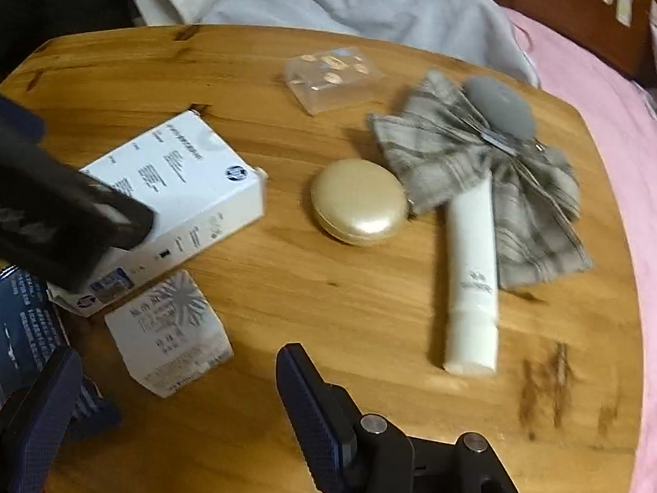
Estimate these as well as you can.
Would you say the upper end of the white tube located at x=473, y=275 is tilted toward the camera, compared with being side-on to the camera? no
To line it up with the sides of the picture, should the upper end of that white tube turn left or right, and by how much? turn it 2° right
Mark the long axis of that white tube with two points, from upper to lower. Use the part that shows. x=463, y=175 and x=470, y=375
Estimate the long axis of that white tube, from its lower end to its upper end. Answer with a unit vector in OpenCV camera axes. (0.14, -0.84, 0.52)
